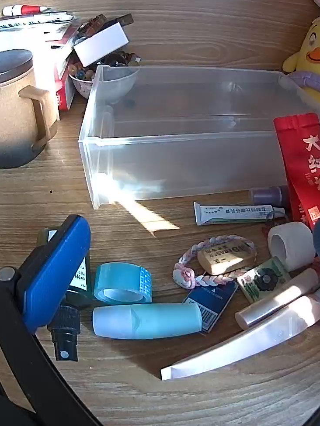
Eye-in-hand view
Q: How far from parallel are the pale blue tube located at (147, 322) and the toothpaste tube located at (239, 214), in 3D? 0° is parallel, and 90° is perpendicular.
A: 4 degrees
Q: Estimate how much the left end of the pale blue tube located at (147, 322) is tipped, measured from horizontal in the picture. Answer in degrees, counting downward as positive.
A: 1
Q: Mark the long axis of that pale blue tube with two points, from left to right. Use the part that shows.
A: (92, 320) and (201, 318)
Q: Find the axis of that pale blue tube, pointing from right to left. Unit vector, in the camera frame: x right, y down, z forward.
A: [-1.00, 0.06, 0.04]
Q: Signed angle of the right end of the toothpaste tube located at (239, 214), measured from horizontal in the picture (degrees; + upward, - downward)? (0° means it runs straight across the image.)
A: 2
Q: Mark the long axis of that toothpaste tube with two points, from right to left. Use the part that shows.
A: (285, 212) and (193, 215)
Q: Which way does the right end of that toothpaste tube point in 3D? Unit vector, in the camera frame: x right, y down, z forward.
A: [1.00, 0.01, -0.05]
